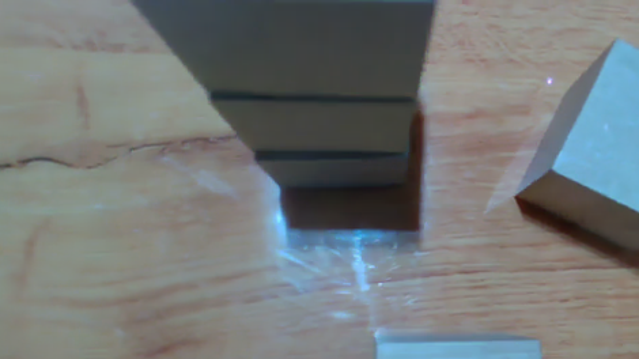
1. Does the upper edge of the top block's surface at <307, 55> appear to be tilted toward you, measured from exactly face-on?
yes
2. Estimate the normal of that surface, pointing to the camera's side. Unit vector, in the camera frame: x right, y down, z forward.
x=-0.02, y=0.98, z=-0.20
